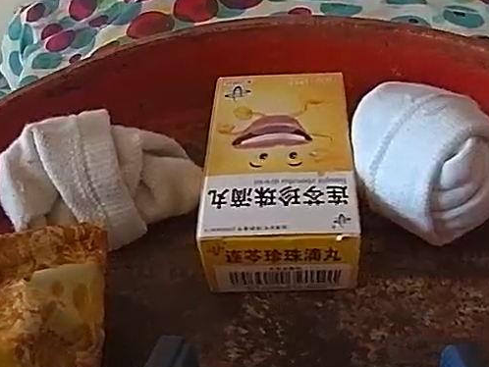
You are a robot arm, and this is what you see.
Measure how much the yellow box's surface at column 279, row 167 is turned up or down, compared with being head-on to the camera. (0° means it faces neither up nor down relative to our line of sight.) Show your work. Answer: Normal (right, down, forward): x=-0.10, y=-0.69, z=-0.71
Result: 45° up
